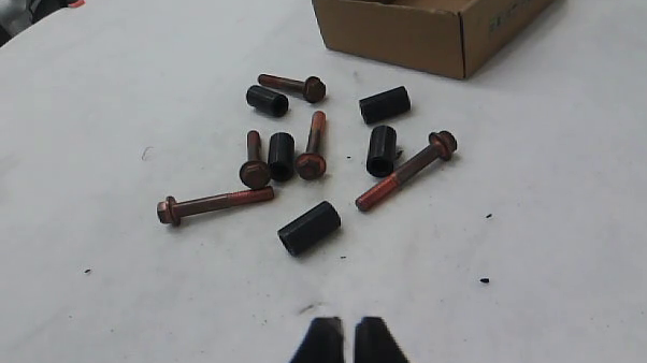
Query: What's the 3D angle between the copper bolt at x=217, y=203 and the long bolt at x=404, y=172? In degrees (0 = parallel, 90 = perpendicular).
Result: 31 degrees
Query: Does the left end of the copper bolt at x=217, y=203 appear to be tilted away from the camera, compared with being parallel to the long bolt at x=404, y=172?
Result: Yes
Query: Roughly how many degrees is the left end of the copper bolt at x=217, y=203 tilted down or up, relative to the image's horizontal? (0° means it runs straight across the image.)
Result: Down by 11 degrees
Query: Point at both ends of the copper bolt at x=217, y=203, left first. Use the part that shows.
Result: x=157, y=214 and x=273, y=192
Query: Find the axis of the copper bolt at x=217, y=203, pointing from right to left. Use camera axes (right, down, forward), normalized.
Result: [-0.98, 0.19, 0.03]
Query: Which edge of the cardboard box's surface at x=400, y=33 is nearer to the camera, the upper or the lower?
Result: The upper edge
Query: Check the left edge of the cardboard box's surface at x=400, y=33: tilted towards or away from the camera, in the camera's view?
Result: Away from the camera
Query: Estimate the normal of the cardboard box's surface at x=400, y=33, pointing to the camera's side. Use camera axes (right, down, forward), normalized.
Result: [-0.65, 0.61, -0.44]
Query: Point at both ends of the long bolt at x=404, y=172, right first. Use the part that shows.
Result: x=452, y=135 and x=358, y=208
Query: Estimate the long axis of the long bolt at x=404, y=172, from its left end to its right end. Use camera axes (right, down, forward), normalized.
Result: [0.78, -0.58, 0.26]
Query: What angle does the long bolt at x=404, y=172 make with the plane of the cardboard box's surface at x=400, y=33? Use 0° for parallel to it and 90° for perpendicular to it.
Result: 77 degrees
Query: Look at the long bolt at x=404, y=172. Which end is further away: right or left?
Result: The right end
